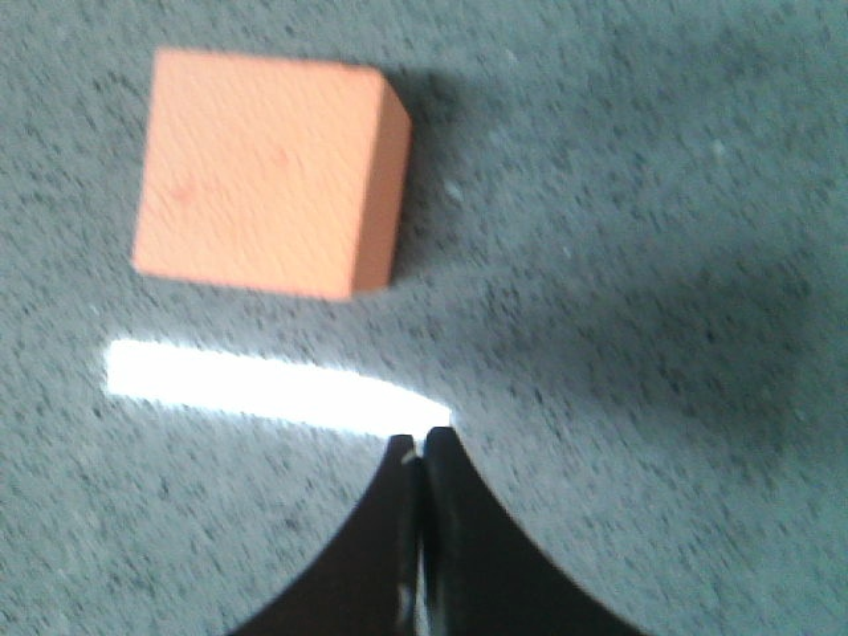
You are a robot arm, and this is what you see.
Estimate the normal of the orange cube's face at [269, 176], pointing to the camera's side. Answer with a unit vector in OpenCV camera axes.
[-0.09, 0.06, -0.99]

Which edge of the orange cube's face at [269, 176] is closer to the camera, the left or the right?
Right.

